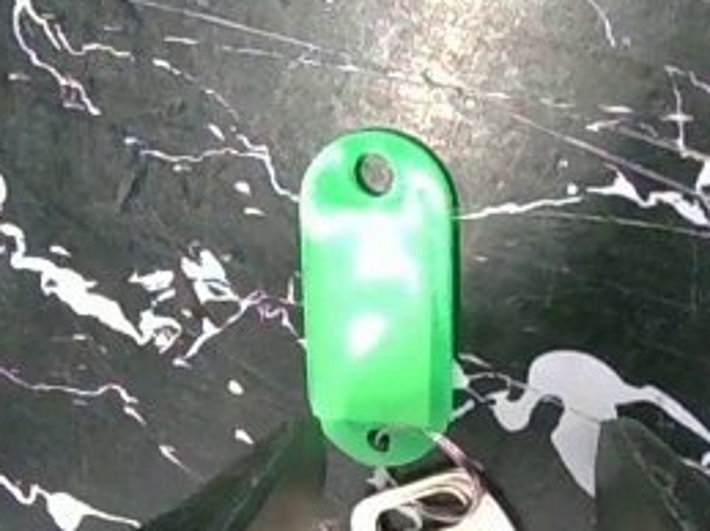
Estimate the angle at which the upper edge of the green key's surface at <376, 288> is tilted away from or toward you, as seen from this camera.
Toward by 13 degrees

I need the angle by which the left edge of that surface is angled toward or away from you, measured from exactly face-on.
Away by 20 degrees

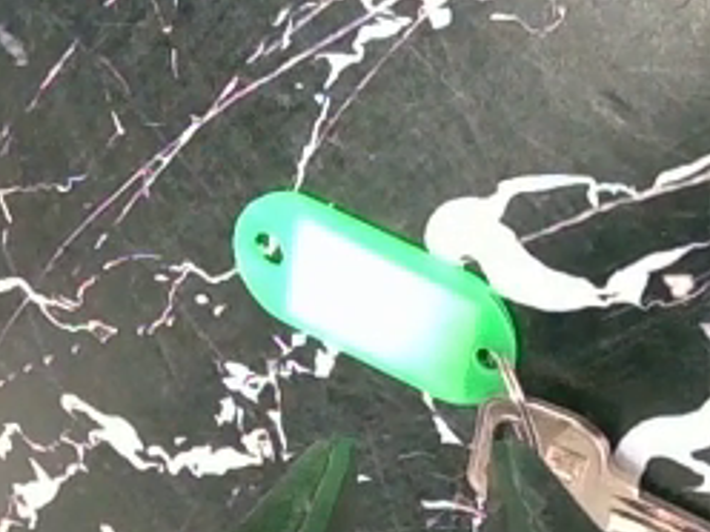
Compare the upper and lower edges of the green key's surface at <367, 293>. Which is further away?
Lower

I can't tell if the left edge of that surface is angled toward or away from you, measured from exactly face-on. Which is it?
Away

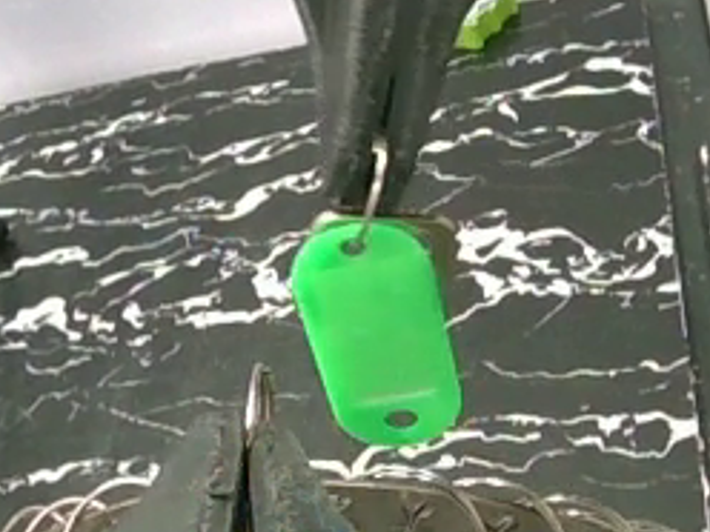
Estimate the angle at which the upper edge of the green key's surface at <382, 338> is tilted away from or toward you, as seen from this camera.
Toward by 36 degrees

